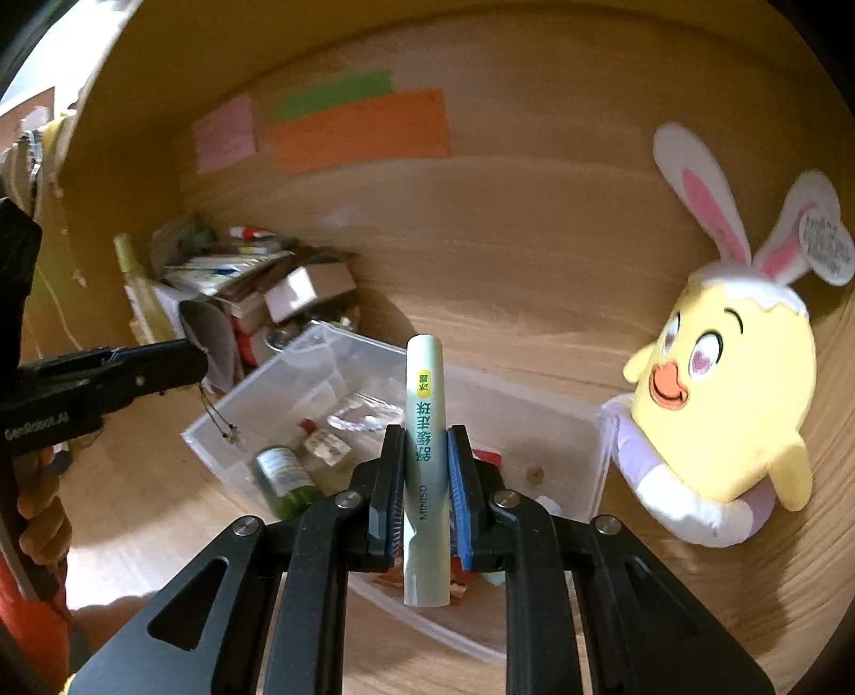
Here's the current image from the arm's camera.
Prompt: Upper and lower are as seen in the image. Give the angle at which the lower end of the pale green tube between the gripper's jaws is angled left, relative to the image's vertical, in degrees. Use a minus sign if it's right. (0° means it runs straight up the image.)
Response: -2

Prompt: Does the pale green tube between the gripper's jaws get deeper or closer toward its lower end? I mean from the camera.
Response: Closer

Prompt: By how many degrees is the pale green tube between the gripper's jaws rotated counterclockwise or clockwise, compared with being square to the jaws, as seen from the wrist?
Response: Counterclockwise by 2°

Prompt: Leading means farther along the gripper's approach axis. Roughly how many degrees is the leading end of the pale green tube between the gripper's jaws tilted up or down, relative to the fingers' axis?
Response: Up by 47°

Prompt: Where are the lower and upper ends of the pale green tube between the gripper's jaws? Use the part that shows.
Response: (x=430, y=607) and (x=422, y=334)

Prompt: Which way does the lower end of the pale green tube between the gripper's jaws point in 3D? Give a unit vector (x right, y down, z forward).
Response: [0.03, 0.87, -0.49]

